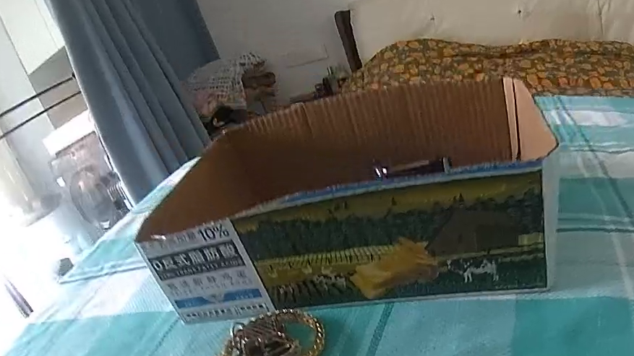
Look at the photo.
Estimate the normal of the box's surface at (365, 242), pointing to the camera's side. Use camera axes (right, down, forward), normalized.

[-0.21, 0.43, -0.88]

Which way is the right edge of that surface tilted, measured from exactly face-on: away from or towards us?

towards

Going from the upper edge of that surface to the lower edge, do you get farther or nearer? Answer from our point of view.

farther

